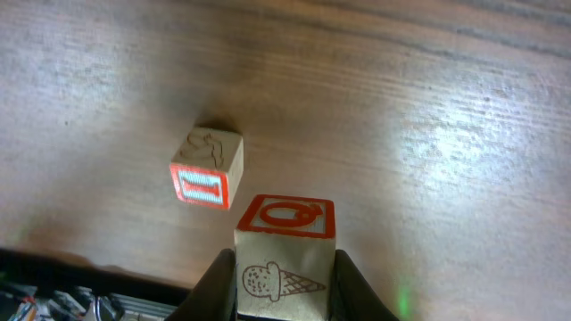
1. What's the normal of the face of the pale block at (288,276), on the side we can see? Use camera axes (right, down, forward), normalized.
[-0.09, 0.17, -0.98]
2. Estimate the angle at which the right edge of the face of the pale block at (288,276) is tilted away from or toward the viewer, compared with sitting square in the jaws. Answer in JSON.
{"direction": "toward", "degrees": 5}
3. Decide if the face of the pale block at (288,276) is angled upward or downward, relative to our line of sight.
Down.
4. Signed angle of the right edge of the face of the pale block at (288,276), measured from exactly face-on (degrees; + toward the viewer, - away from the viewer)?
5
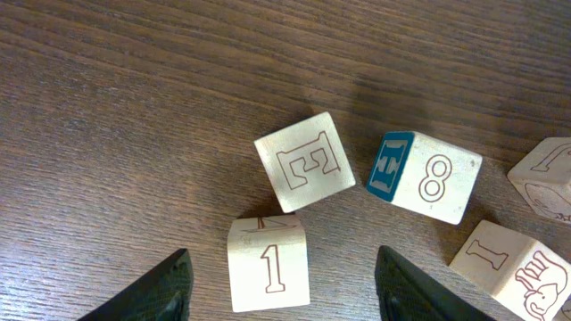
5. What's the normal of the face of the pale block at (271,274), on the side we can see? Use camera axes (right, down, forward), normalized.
[0.07, 0.06, -1.00]
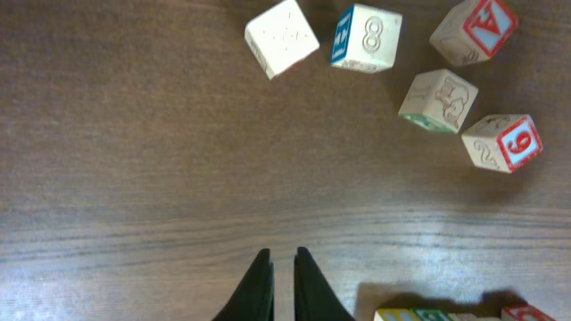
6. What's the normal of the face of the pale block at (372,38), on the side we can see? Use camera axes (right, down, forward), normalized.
[0.13, 0.16, -0.98]
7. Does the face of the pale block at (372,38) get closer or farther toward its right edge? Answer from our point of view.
Farther.
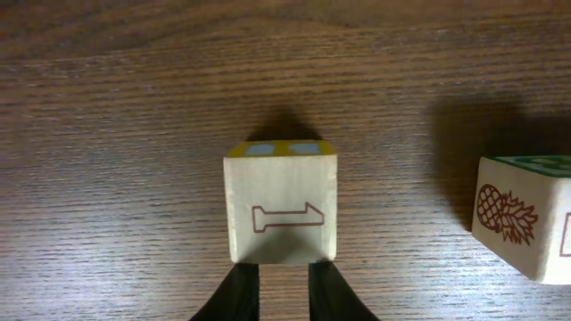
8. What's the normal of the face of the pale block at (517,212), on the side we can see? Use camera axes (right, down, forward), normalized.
[-1.00, 0.01, 0.00]
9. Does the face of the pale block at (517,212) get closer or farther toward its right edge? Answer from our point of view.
Closer.
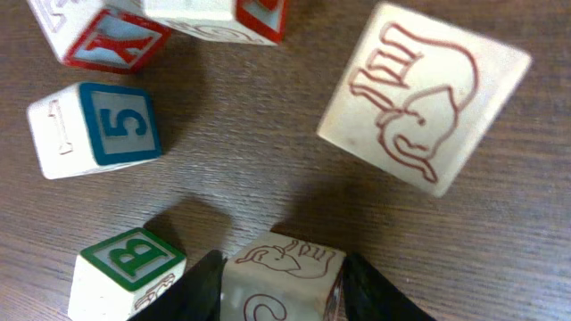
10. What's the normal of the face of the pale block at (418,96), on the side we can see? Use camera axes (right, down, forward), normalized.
[-0.37, 0.13, -0.92]
